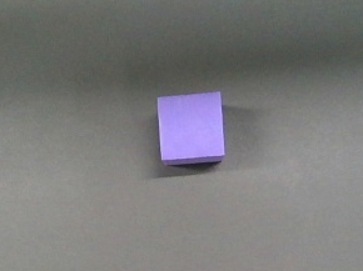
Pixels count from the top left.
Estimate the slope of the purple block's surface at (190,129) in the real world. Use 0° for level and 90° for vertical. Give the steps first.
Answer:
Normal (right, down, forward): [-0.08, -0.11, -0.99]
Up: [-0.04, -0.15, -0.99]
Result: 3 degrees
